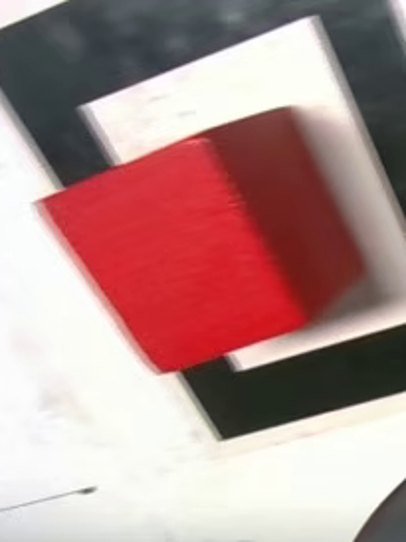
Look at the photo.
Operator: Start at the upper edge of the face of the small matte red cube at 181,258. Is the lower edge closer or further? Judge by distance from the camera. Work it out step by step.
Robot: Normal (right, down, forward): (-0.46, 0.33, -0.83)
Result: further
